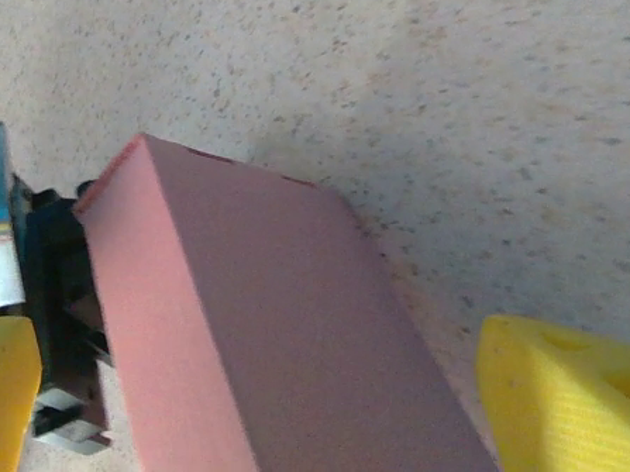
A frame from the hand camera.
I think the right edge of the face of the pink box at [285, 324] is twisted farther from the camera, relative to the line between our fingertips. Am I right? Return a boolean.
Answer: True
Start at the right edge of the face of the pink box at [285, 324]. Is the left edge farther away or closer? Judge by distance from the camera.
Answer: Closer.
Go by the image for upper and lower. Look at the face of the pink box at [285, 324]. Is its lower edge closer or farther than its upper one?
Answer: Closer.
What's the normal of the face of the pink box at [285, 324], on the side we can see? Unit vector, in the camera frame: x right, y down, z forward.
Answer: [0.68, -0.59, -0.44]
